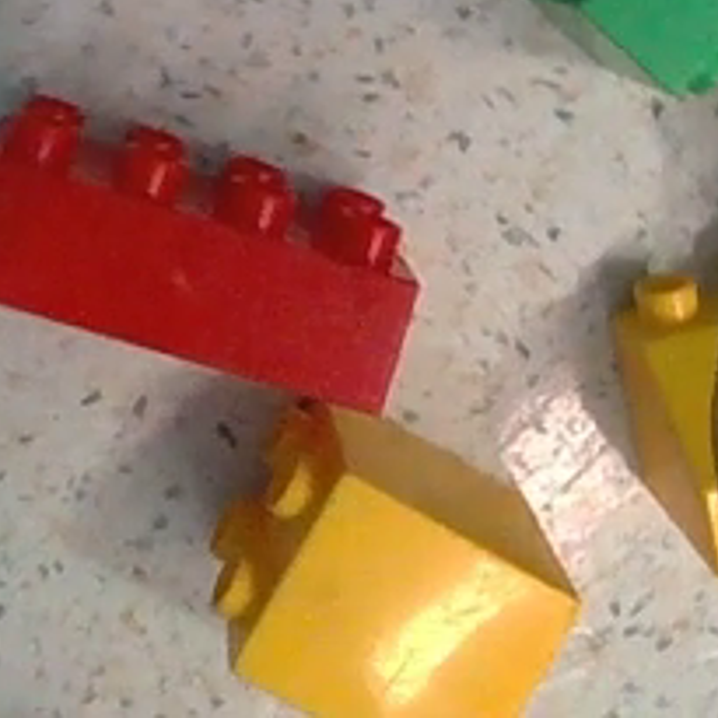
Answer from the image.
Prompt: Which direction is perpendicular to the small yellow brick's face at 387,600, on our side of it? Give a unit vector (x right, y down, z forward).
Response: [0.12, 0.33, -0.93]

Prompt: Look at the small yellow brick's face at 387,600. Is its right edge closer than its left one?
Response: no

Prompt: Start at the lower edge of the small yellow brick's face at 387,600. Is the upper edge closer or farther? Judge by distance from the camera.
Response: closer

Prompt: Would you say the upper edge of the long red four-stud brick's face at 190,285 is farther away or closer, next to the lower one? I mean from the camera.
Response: closer

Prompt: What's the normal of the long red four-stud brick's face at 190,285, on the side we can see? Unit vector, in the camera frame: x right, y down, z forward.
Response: [0.12, 0.31, -0.94]

